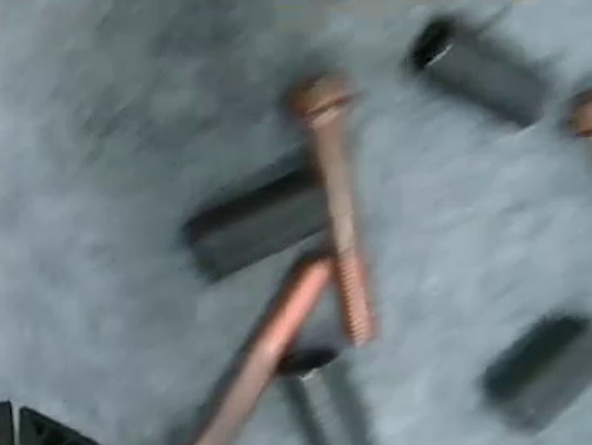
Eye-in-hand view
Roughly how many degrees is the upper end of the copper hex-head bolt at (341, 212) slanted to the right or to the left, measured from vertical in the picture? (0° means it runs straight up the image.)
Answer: 10 degrees left.
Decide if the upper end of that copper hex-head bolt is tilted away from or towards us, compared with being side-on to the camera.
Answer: Towards.
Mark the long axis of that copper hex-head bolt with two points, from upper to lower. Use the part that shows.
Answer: (318, 78) and (364, 344)
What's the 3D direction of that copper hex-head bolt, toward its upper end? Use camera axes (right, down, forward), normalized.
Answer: (-0.19, -0.96, -0.23)
